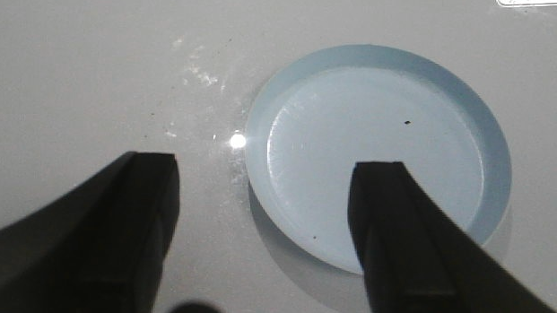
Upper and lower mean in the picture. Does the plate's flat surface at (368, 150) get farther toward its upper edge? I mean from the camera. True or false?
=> true
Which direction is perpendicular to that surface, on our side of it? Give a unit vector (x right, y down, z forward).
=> [0.00, -0.48, -0.87]
